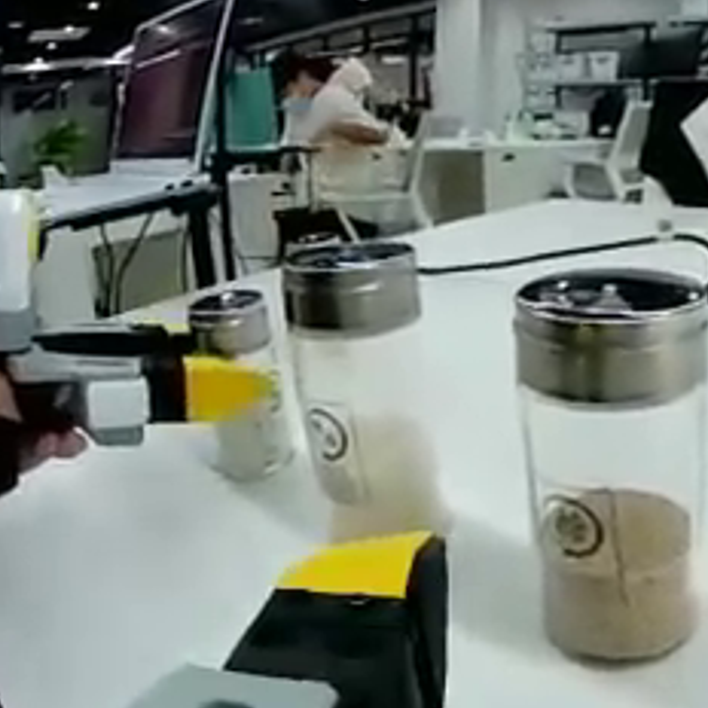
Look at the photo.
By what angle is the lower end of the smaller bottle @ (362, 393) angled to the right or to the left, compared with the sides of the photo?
10 degrees to the right.

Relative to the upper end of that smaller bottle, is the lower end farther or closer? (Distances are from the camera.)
Farther.

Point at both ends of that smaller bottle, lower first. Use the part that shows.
(394, 539) and (341, 245)

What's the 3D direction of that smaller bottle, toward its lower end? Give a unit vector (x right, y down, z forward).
x=0.14, y=0.94, z=0.30

